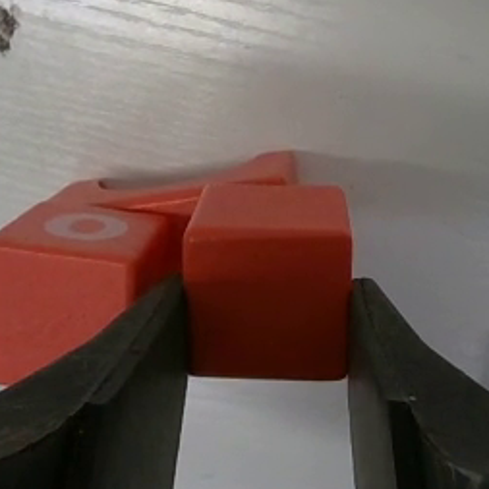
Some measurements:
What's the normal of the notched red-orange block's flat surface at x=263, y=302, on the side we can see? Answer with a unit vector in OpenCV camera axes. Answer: [-0.08, 0.29, -0.95]
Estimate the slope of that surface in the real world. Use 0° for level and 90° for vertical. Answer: 3 degrees
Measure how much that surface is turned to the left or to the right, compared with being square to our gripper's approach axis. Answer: 0 degrees
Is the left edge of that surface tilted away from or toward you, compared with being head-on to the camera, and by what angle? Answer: 3 degrees away from me
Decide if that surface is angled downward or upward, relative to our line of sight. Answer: downward
